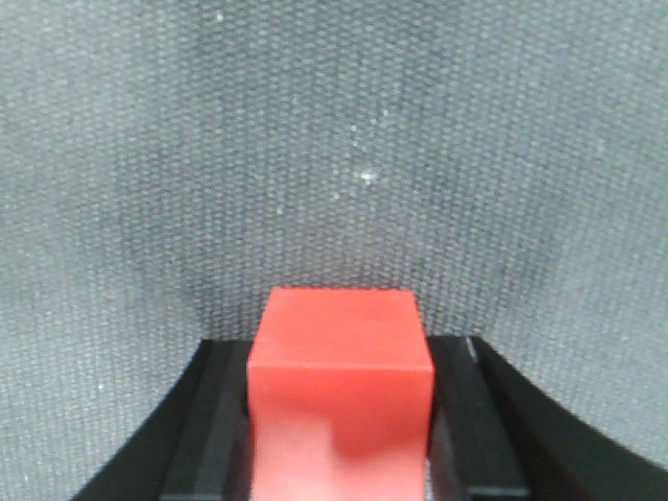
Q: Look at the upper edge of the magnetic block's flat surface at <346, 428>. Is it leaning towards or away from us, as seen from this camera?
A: Towards
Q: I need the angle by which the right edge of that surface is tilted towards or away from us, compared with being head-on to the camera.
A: Away by 2 degrees
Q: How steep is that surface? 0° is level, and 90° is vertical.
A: 2 degrees
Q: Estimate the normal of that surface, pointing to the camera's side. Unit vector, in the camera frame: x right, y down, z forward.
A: x=0.00, y=0.36, z=-0.93
